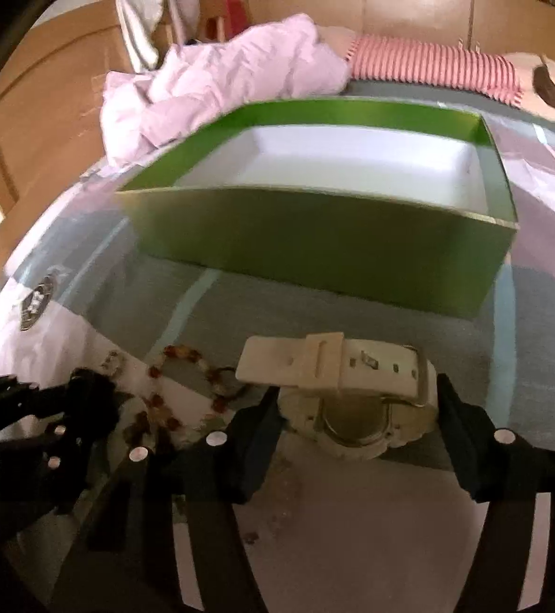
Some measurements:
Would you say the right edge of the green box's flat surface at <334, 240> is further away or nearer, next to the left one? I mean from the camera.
Nearer.
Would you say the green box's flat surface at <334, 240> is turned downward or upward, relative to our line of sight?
Downward.
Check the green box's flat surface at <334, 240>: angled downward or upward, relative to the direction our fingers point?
Downward.
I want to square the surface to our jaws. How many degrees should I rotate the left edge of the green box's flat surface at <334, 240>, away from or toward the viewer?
Turn it toward the viewer by 14 degrees.
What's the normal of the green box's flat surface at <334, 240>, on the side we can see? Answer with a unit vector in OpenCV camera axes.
(-0.40, 0.79, -0.47)
